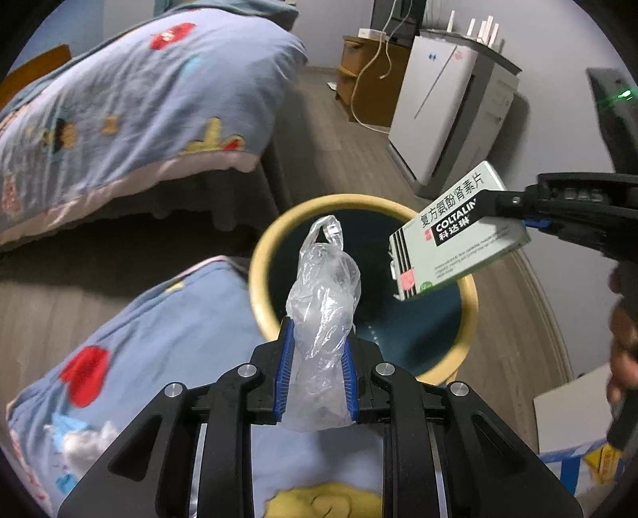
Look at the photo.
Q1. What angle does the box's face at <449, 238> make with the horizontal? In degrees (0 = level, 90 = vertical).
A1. 71°.

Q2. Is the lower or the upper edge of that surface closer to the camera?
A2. Lower.

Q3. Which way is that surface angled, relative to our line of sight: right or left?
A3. Left.

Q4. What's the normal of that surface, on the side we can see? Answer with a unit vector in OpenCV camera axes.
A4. [-0.89, -0.15, -0.44]

